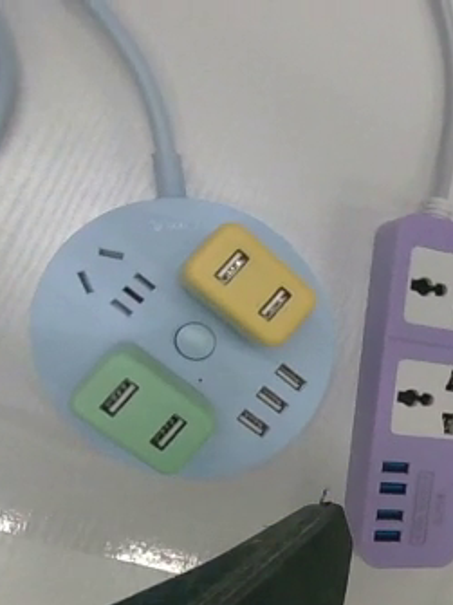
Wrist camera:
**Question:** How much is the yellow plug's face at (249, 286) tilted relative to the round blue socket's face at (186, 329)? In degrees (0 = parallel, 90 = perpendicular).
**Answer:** 4 degrees

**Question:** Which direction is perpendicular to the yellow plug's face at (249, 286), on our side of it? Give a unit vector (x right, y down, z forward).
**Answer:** x=0.13, y=-0.07, z=-0.99

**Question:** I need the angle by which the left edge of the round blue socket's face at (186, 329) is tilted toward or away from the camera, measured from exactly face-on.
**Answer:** Toward by 2 degrees

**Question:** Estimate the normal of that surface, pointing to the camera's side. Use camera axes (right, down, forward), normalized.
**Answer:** x=0.09, y=-0.02, z=-1.00

